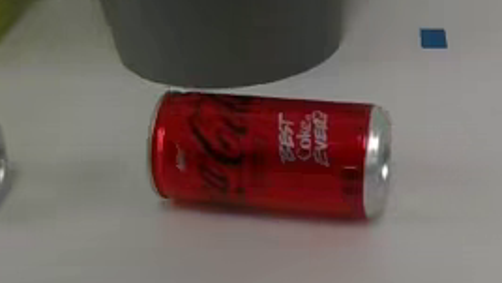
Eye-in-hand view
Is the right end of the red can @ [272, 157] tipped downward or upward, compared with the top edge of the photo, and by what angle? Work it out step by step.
Ends: right [389, 172]; left [149, 140]
Result: 8° downward
